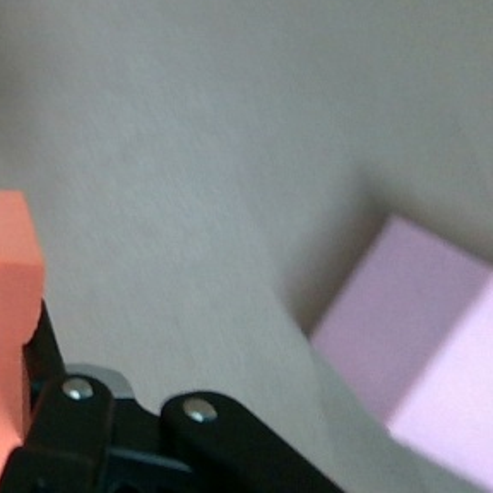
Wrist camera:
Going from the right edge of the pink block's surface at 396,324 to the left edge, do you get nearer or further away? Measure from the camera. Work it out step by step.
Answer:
Normal (right, down, forward): x=-0.76, y=-0.42, z=-0.49
Result: further away
